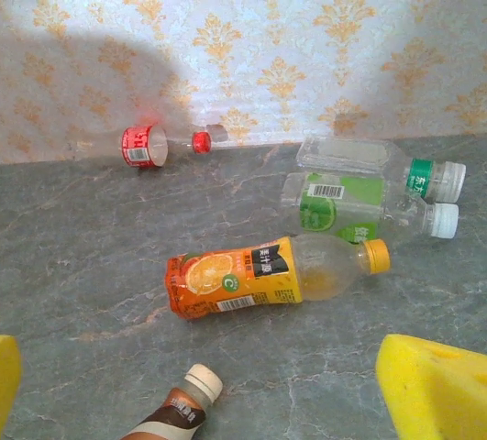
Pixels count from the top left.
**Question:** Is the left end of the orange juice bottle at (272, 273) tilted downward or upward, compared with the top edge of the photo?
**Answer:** down

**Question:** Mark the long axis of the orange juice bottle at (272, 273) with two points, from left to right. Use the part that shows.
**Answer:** (166, 290) and (389, 255)

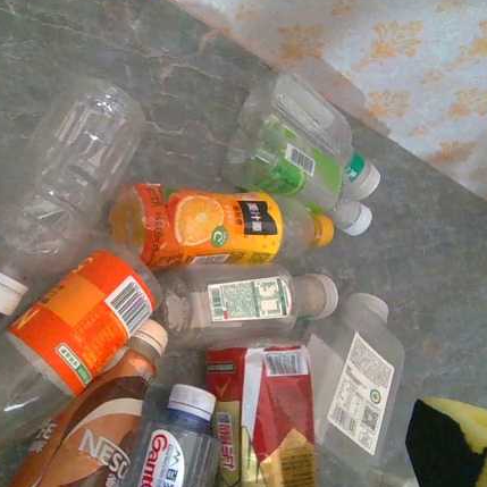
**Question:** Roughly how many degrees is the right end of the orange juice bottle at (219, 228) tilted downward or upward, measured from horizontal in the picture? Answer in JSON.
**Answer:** {"direction": "down", "degrees": 2}

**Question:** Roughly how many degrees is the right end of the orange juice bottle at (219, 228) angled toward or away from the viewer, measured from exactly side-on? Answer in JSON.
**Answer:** {"direction": "away", "degrees": 40}

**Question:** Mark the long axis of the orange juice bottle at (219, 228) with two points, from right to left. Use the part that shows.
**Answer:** (333, 232) and (109, 225)

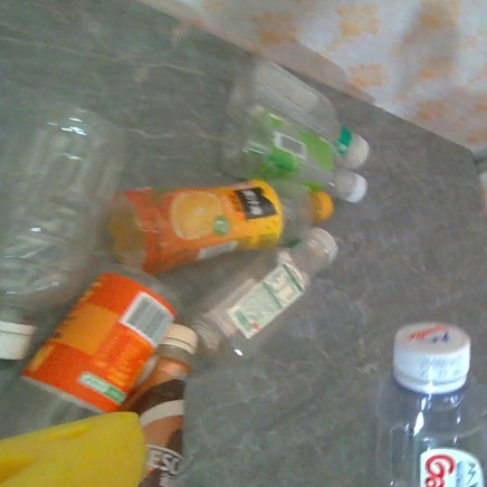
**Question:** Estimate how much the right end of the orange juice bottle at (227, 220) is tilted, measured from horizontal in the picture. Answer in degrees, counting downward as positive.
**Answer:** -9

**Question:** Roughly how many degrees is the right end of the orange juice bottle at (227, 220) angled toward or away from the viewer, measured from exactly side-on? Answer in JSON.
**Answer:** {"direction": "away", "degrees": 35}

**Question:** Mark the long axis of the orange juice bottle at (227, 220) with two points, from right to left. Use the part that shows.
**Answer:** (332, 203) and (110, 238)

